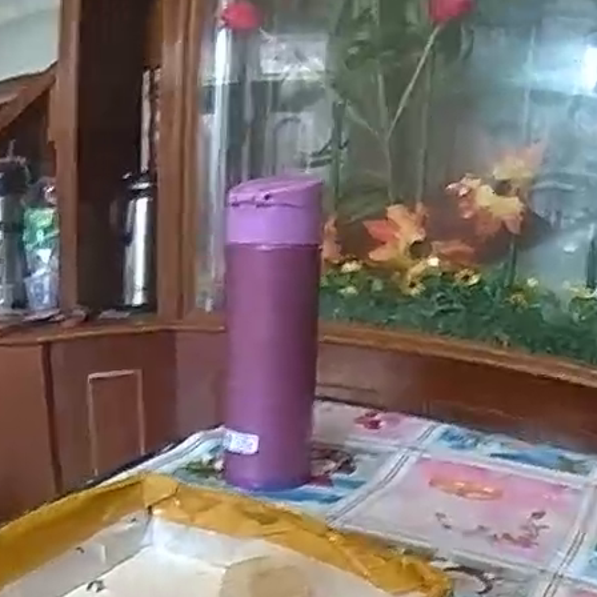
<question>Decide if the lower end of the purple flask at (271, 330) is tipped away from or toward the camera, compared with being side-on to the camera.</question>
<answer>away from the camera</answer>
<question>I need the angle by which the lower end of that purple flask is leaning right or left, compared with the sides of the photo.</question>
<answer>left by 3°</answer>
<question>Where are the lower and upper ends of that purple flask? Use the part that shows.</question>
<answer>(264, 489) and (280, 175)</answer>
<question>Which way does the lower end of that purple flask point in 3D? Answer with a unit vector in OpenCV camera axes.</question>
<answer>x=-0.06, y=0.99, z=0.10</answer>
